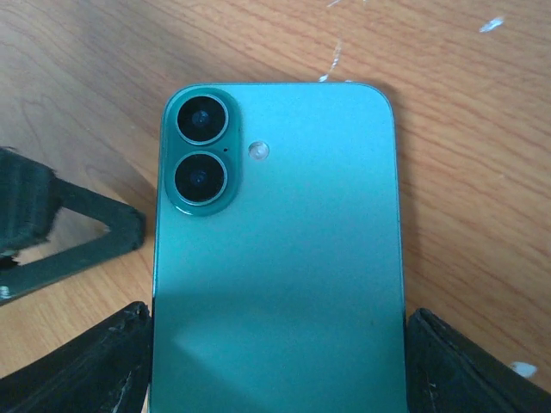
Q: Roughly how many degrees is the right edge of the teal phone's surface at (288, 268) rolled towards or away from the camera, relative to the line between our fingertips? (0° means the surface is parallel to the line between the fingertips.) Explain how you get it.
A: Normal (right, down, forward): (-0.03, -0.16, -0.99)
Line between the fingertips: (1.00, -0.01, -0.02)
Result: 0 degrees
